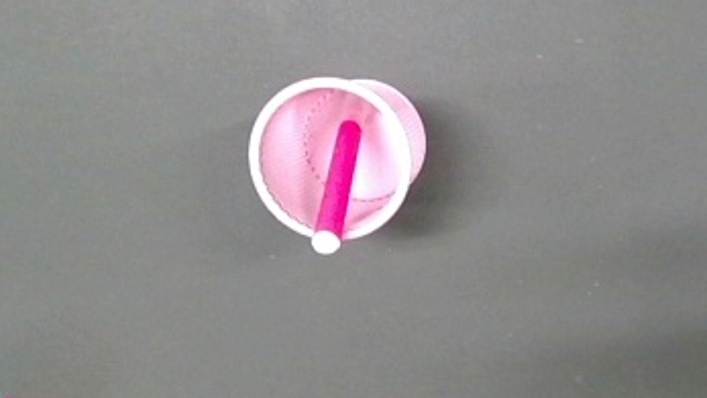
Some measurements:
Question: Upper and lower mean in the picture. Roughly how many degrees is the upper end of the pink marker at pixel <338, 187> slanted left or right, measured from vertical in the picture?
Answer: right by 12 degrees

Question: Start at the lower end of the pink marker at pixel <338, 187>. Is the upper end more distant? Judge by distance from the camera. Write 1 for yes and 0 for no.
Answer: 1

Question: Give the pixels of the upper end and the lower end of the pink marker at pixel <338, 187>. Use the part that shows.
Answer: <352, 120> and <324, 254>

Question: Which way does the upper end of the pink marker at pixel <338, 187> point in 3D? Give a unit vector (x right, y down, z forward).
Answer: [0.14, -0.72, 0.69]

